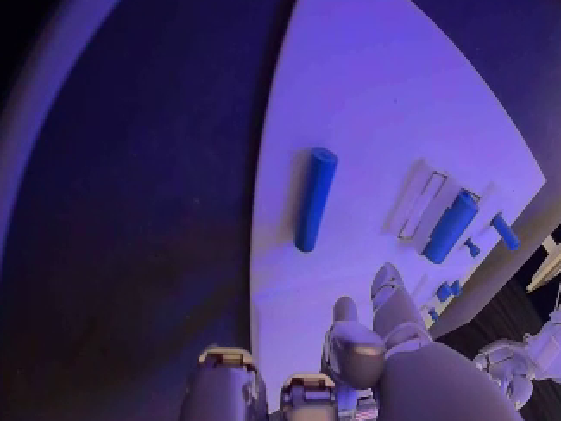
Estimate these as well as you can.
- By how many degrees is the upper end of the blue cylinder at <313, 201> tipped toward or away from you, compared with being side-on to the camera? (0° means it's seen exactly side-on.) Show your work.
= Ends: upper <326, 150>; lower <302, 252>
Axis, lower to upper (right, down, forward): (0.13, -0.84, -0.53)
Result: Toward me by 30 degrees
